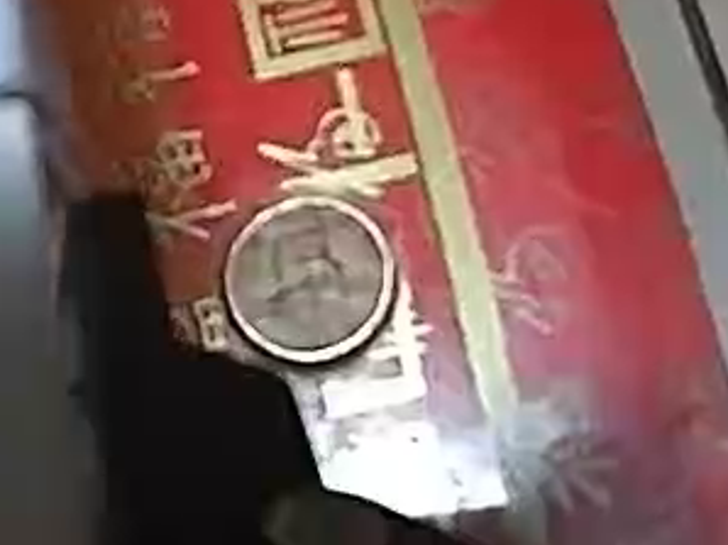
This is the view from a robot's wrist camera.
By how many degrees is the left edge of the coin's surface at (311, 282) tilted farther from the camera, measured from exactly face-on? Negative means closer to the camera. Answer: 2
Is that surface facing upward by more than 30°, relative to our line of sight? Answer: No.
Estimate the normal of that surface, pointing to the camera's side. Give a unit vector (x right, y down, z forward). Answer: (0.00, -0.24, -0.97)
